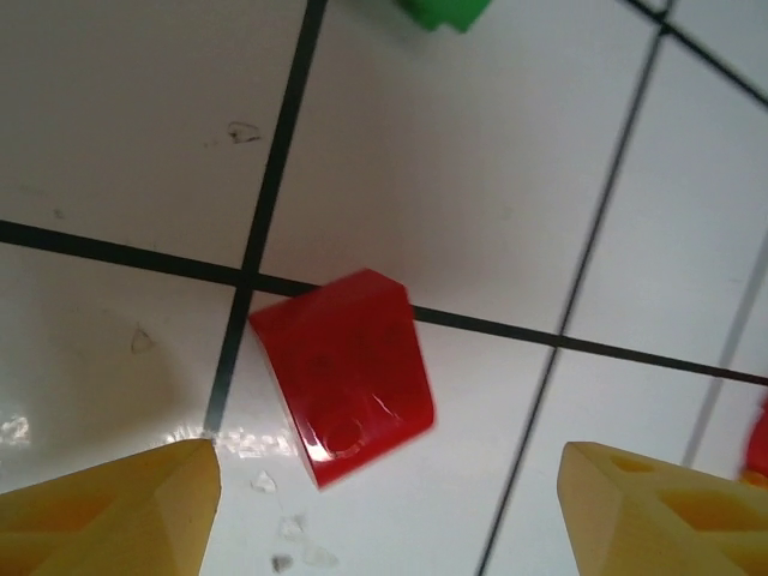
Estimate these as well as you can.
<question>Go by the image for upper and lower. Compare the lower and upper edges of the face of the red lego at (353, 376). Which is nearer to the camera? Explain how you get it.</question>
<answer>Normal (right, down, forward): x=0.39, y=0.19, z=-0.90
Result: the upper edge</answer>
